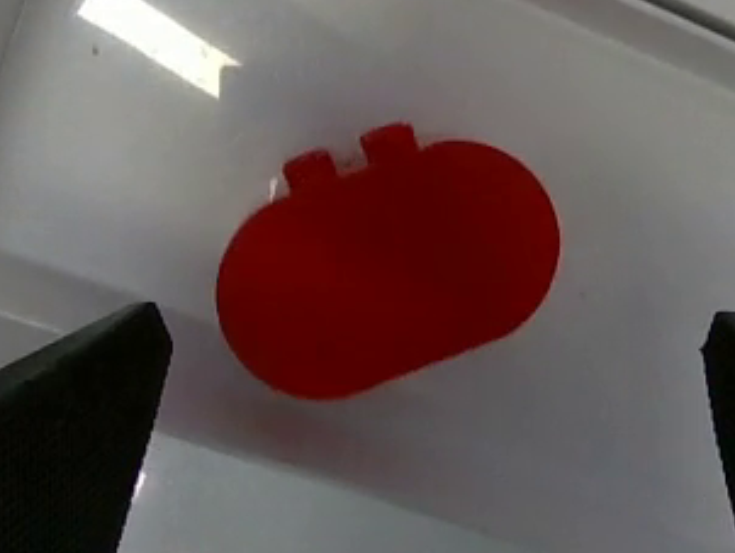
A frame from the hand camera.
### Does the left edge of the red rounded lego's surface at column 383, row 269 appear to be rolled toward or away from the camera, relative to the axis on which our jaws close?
toward

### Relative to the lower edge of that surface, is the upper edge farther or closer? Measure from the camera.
closer

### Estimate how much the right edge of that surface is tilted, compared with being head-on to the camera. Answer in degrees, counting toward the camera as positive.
-5

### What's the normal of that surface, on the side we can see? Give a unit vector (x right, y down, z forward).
x=0.07, y=0.19, z=-0.98

